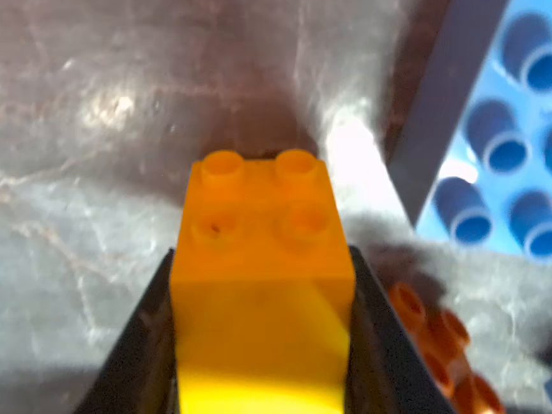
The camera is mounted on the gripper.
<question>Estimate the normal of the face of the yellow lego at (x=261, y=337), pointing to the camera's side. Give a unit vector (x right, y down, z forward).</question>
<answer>[0.04, 0.55, -0.83]</answer>
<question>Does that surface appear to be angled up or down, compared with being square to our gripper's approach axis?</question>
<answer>up</answer>
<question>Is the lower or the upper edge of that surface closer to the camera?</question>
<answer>the upper edge</answer>
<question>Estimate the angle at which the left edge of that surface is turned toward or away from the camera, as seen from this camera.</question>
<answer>1 degree toward the camera</answer>
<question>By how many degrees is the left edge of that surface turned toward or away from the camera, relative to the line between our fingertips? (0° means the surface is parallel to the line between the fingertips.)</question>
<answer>0 degrees</answer>
